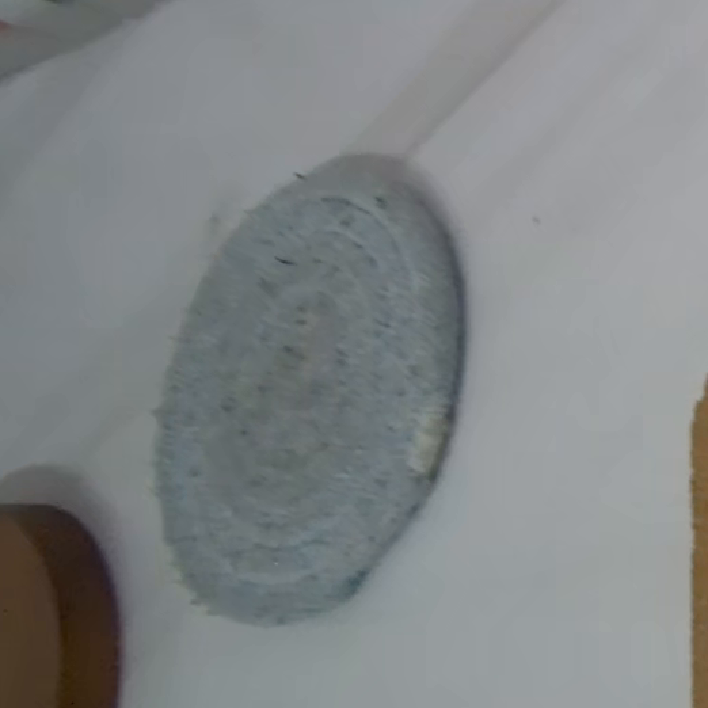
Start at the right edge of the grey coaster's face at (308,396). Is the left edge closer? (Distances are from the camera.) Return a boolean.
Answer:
False
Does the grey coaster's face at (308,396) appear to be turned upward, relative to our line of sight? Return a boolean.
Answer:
True
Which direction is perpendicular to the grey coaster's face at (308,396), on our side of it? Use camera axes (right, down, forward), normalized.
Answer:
(-0.86, -0.13, -0.50)
